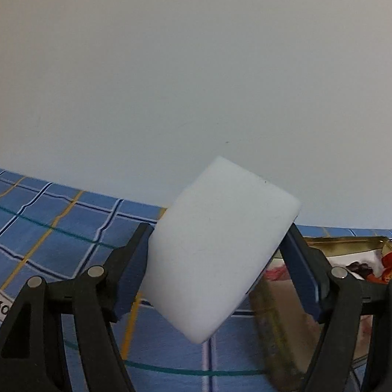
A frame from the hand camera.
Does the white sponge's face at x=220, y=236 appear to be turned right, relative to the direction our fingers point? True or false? false
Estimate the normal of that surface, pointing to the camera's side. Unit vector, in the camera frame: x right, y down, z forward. [-0.20, -0.33, -0.92]
